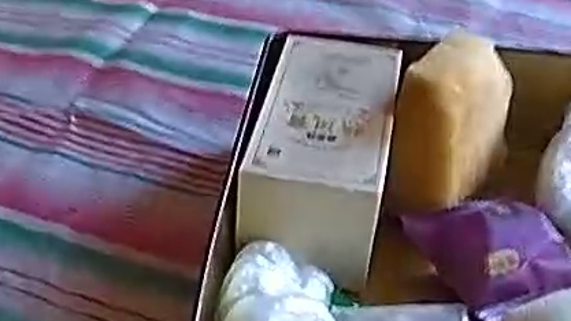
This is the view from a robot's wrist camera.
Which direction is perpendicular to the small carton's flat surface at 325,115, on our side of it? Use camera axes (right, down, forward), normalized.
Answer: x=0.04, y=-0.77, z=-0.64
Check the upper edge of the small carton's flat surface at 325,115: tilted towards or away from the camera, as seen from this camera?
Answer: Away from the camera.
